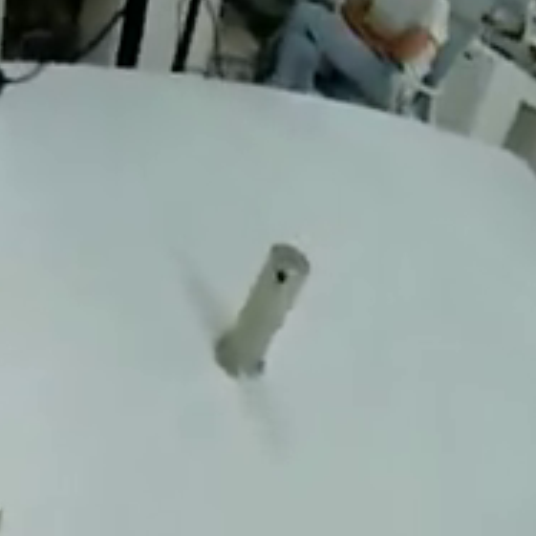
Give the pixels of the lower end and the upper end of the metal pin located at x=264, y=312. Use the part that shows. x=230, y=374 and x=295, y=249
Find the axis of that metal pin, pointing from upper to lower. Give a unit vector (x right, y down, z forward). (-0.39, 0.77, 0.51)
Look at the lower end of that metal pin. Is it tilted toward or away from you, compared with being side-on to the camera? Away
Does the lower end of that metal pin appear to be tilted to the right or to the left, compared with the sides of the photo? Left
